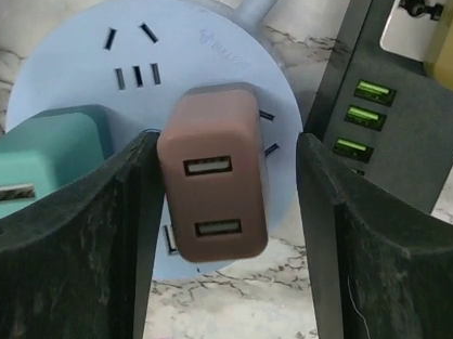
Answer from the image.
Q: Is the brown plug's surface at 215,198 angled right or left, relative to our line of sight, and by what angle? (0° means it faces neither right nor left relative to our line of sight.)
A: 5° left.
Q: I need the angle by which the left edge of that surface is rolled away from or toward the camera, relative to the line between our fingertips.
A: 0°.
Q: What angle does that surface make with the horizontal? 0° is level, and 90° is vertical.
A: 1°.
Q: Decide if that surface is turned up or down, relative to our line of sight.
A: Down.
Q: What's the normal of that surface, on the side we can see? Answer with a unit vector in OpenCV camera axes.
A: (-0.05, 0.40, -0.91)
